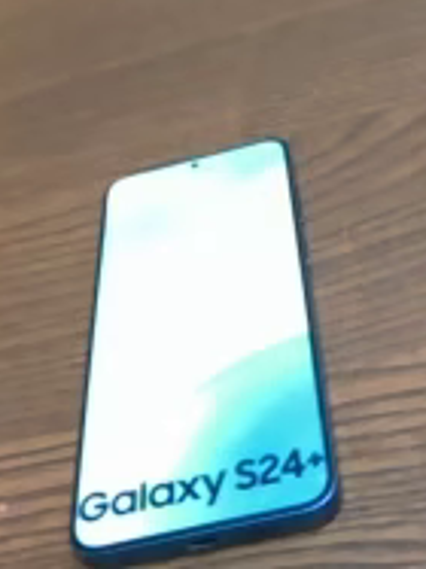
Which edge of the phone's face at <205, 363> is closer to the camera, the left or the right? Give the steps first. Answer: Normal (right, down, forward): [-0.29, -0.67, -0.68]
Result: Right.
